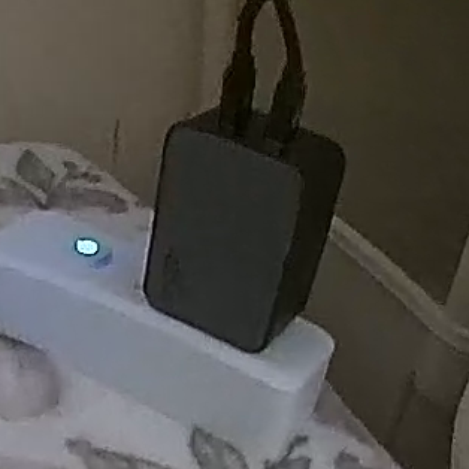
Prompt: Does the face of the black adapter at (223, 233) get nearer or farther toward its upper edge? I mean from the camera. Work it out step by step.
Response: Normal (right, down, forward): [-0.36, 0.34, -0.87]
Result: nearer

